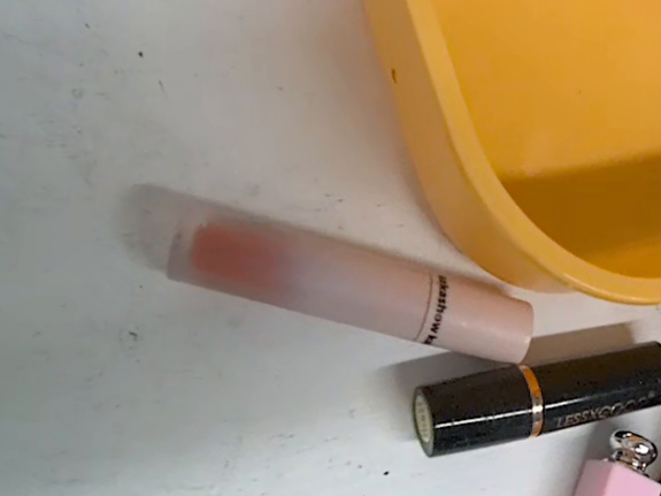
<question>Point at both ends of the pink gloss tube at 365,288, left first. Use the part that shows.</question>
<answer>174,233 and 530,336</answer>
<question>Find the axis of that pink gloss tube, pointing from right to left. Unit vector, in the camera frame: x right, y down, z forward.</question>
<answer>(-0.96, -0.27, -0.05)</answer>
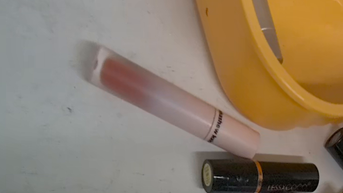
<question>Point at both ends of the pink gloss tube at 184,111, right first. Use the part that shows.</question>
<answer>257,150 and 93,63</answer>
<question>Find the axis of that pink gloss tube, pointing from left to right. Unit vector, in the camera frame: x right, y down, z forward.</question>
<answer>(0.91, 0.41, 0.05)</answer>
